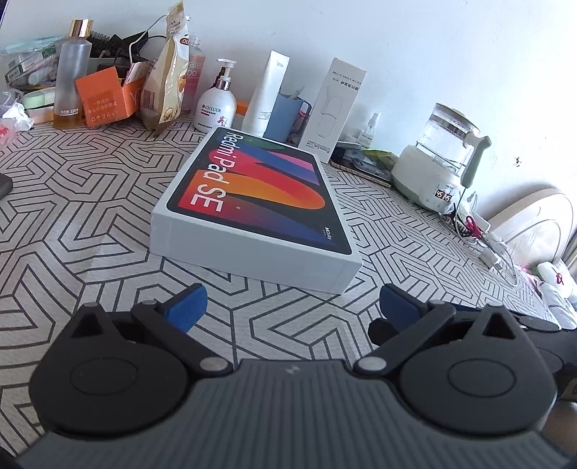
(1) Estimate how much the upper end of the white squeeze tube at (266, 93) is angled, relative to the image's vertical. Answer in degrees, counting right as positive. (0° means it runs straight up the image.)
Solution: 20
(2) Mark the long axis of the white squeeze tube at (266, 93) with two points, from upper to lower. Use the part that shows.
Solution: (281, 53) and (251, 134)
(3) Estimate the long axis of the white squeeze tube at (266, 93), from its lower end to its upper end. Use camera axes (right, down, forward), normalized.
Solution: x=0.34, y=-0.79, z=-0.51
